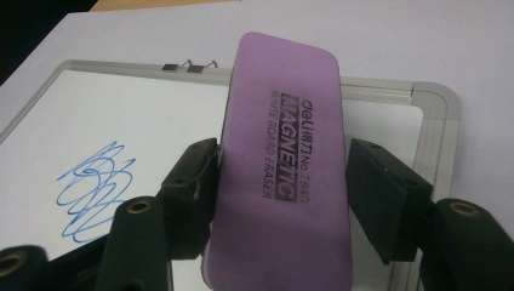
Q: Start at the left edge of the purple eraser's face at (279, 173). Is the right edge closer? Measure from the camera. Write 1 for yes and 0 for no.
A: 0
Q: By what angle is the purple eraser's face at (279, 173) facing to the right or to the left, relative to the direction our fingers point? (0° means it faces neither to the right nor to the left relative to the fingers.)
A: 11 degrees right
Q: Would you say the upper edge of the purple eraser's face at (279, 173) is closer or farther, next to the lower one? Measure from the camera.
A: Farther
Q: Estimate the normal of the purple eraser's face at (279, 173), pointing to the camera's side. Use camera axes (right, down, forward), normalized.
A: [0.15, -0.39, -0.91]
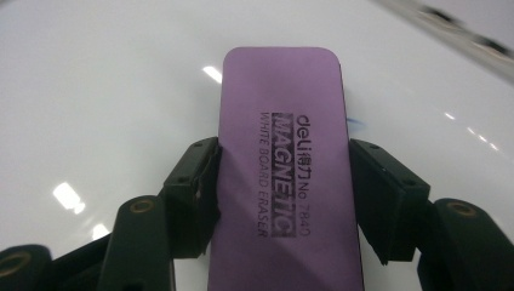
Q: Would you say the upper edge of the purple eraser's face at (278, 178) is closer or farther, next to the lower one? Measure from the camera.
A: Farther
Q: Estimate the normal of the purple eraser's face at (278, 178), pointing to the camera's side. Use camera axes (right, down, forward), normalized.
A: [-0.03, -0.29, -0.96]
